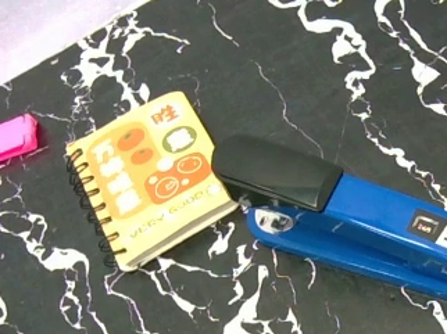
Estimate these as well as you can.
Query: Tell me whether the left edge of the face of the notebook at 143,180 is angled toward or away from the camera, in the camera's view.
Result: Away from the camera.
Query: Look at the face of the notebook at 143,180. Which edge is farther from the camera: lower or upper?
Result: The upper edge.
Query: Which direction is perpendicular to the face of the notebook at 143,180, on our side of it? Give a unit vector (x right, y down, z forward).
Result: (-0.43, -0.59, -0.68)
